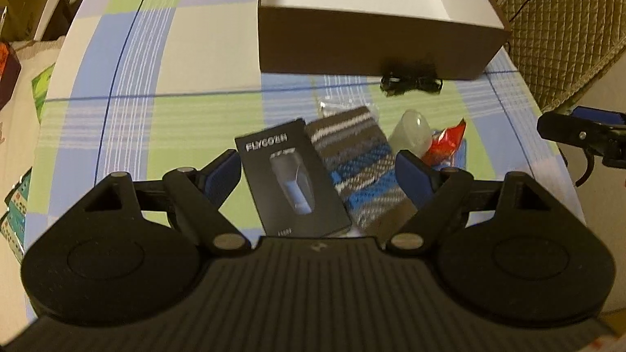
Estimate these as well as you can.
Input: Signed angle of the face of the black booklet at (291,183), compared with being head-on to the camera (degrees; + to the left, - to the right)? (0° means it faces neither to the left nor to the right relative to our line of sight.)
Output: -2
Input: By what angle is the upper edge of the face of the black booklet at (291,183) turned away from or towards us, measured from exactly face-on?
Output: Away from us by 18°.
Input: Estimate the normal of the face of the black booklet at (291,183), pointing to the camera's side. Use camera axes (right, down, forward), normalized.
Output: [0.09, -0.33, -0.94]
